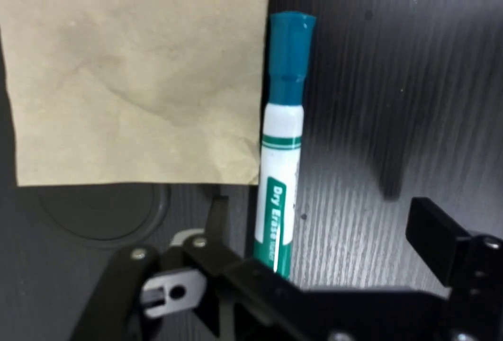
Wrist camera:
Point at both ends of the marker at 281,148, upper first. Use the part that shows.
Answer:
292,11 and 270,276
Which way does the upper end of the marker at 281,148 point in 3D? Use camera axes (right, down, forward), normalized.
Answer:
[0.05, -0.95, -0.31]
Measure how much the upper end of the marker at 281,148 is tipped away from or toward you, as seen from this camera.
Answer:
16 deg toward me.
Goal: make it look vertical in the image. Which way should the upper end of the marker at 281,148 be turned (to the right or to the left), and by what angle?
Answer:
Turn it 5 deg to the left.
